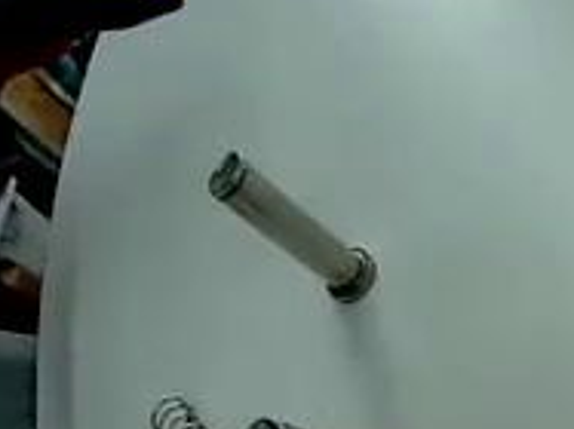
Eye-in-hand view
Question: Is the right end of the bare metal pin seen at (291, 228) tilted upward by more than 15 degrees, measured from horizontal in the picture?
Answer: No

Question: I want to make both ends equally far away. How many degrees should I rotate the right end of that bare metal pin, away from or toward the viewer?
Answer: Turn it 40 degrees toward the viewer

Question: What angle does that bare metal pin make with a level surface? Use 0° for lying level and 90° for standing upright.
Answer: 88 degrees

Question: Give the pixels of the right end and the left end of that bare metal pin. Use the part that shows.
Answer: (368, 288) and (218, 166)

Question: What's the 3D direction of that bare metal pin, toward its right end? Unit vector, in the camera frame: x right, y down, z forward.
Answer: [0.62, 0.49, 0.61]

